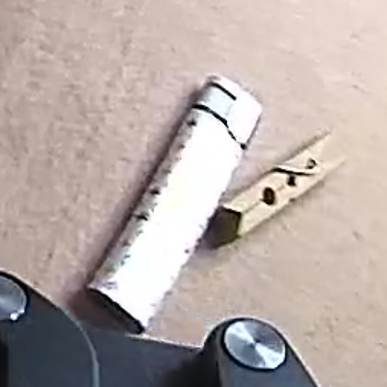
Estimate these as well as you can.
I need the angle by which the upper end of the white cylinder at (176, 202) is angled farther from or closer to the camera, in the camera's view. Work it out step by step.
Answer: Ends: upper (232, 81); lower (113, 319)
Axis, lower to upper (right, down, forward): x=0.38, y=-0.79, z=0.48
Result: Farther from the camera by 28°.
